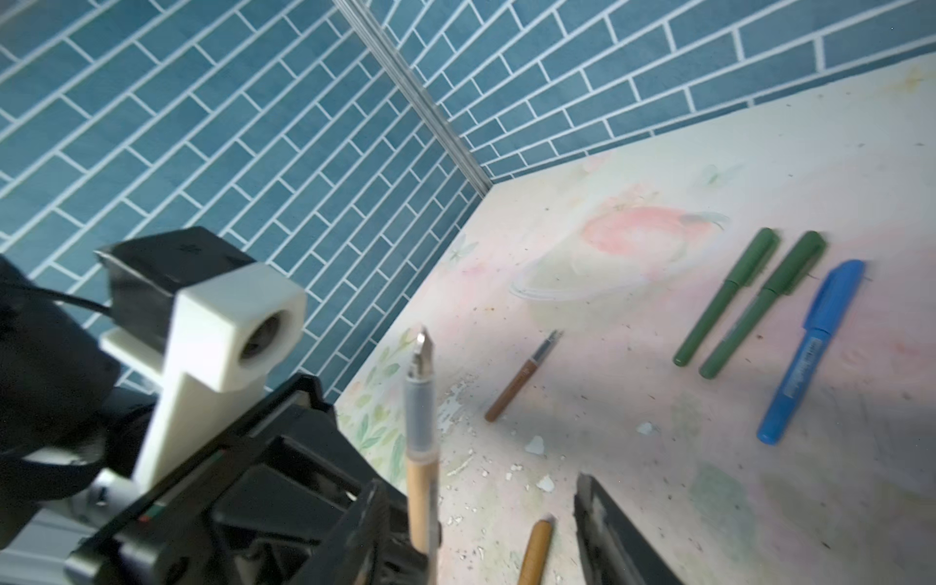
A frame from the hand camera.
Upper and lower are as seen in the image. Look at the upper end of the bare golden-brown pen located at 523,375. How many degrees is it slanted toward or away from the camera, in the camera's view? 3° away
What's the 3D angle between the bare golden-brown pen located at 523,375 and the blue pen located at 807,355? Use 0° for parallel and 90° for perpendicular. 7°
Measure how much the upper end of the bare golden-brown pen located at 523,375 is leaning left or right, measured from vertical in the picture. 39° right
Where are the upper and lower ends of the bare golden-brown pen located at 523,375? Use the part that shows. 559,330 and 487,421
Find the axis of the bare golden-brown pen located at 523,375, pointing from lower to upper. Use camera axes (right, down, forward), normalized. x=0.67, y=-0.74, z=0.12
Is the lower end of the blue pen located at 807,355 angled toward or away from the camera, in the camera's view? toward
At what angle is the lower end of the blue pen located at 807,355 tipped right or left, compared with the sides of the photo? 25° left
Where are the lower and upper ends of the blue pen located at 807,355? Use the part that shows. 766,444 and 852,259
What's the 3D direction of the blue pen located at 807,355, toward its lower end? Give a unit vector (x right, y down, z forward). x=-0.59, y=0.78, z=-0.20
